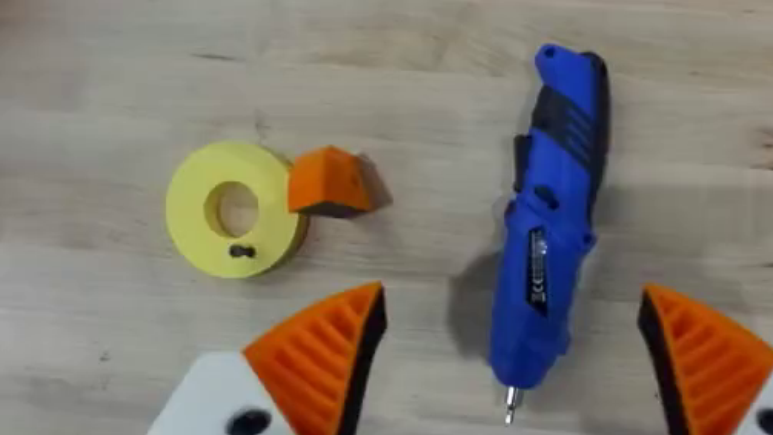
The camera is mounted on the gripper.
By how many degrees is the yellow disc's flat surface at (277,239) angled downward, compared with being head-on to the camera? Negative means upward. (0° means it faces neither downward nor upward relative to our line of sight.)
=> 0
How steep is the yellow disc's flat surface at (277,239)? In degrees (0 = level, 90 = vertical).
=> 1 deg
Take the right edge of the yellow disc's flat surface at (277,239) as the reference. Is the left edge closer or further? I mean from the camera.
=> further
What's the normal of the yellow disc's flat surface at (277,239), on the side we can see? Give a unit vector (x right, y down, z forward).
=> (-0.26, -0.04, -0.96)
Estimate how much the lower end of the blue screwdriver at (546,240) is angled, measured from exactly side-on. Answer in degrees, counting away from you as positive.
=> -3
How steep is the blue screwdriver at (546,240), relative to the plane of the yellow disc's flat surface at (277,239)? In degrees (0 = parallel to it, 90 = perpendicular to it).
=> 2 deg
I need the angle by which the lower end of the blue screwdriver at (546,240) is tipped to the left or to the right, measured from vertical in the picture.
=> 12 deg to the left
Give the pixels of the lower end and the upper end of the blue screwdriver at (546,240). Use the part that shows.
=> (508,423) and (586,50)
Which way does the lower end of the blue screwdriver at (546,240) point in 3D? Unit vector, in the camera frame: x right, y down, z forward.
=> (-0.21, 0.98, -0.02)
